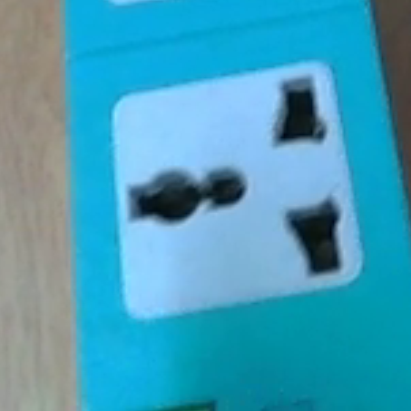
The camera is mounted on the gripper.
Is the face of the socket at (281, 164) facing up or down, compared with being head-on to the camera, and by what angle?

Up by 18°

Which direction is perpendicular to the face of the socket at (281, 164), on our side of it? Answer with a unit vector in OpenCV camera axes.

(-0.17, -0.27, -0.95)

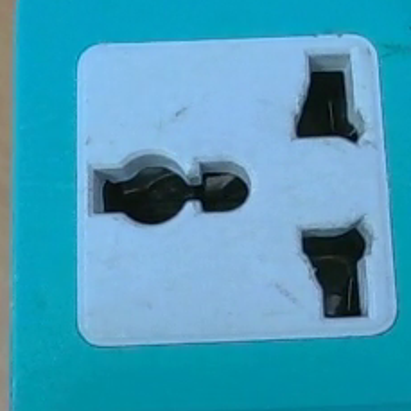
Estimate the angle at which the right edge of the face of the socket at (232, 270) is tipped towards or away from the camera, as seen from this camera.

Towards the camera by 2°

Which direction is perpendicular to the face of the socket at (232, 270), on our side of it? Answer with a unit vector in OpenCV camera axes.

(-0.06, -0.27, -0.96)

